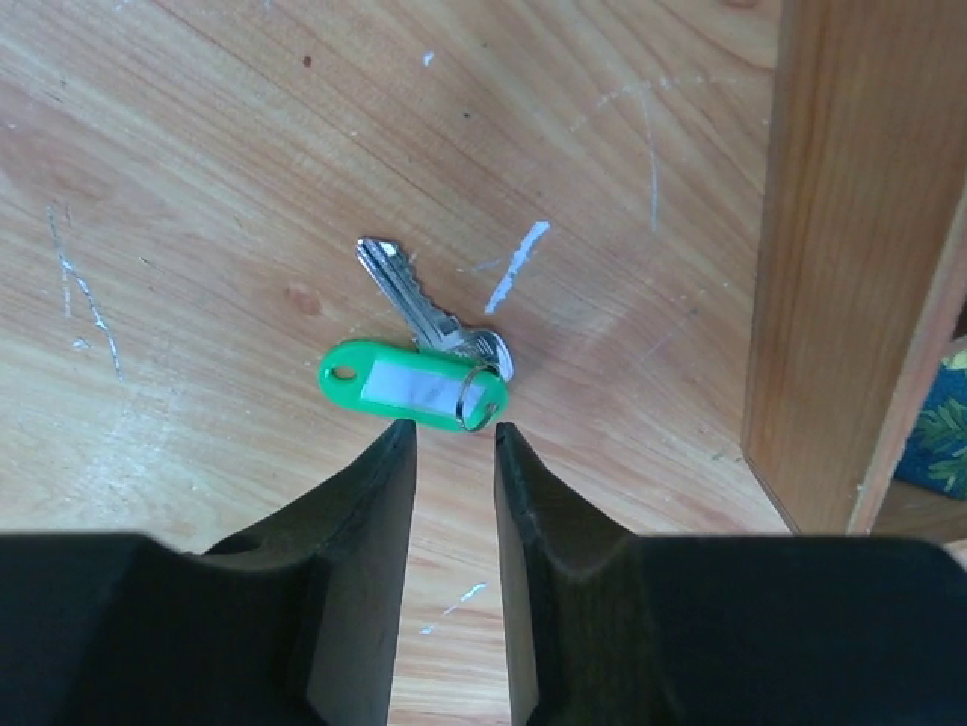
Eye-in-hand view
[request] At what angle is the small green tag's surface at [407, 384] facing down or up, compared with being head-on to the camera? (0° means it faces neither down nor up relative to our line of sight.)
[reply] Down by 43°
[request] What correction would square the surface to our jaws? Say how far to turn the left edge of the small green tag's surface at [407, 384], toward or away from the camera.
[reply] Turn it away from the camera by 6°
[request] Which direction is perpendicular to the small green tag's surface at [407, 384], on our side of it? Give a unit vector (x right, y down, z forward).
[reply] (0.10, 0.65, -0.75)
